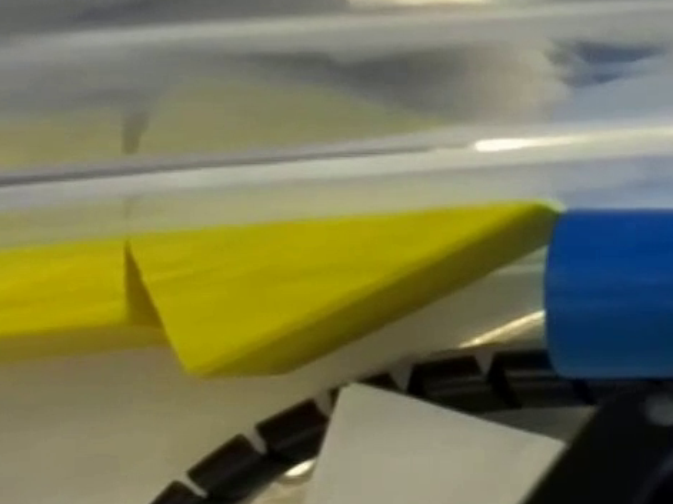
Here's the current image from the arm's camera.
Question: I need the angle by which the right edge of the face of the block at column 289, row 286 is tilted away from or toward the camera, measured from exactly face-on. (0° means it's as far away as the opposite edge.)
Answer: 26 degrees toward

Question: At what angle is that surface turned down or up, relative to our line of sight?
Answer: 3 degrees up

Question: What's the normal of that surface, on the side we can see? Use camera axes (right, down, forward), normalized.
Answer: (-0.40, -0.08, -0.91)

